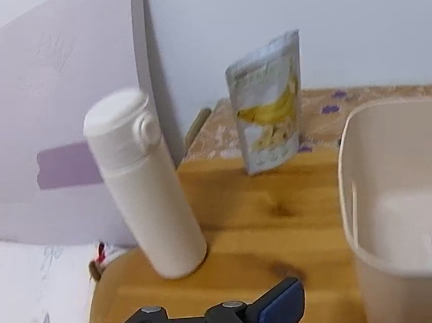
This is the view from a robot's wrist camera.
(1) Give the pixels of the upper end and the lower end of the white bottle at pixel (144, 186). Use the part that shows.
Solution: (110, 94) and (188, 274)
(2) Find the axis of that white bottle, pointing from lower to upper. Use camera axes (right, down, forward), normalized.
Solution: [-0.25, -0.81, -0.53]
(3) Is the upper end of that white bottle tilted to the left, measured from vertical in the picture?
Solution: Yes
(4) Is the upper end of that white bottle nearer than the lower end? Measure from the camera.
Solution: Yes
